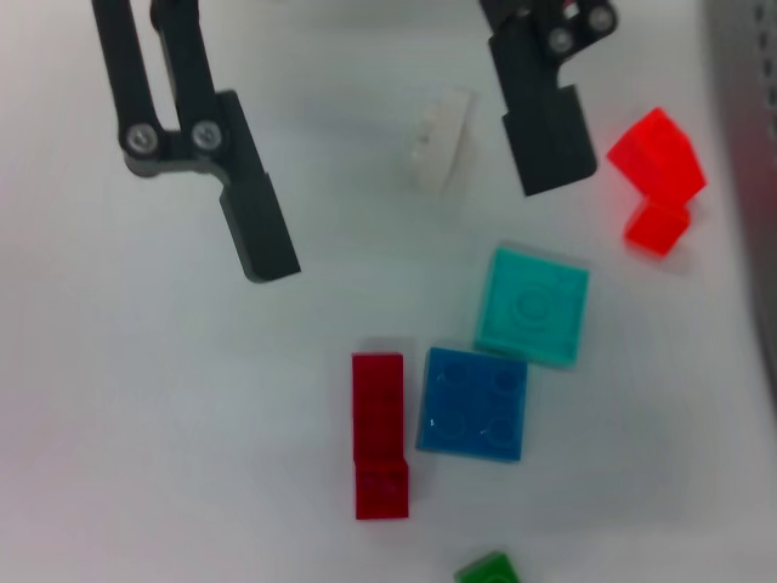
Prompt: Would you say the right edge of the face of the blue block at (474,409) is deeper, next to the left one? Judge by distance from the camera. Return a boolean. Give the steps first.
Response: Normal (right, down, forward): [0.10, -0.21, -0.97]
Result: True

